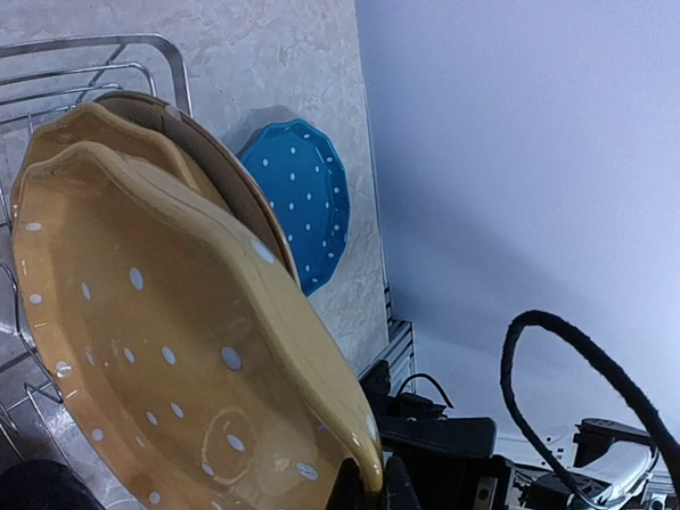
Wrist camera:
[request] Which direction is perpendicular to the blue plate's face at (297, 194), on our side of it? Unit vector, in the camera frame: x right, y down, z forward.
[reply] x=0.83, y=0.08, z=-0.55
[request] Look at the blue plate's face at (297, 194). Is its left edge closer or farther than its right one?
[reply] Closer
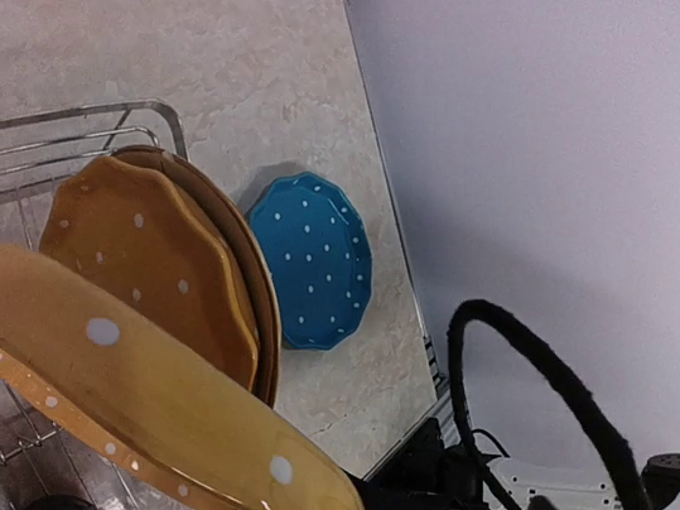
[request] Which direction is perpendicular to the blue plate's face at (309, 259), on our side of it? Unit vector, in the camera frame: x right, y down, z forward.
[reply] x=0.75, y=-0.13, z=-0.65
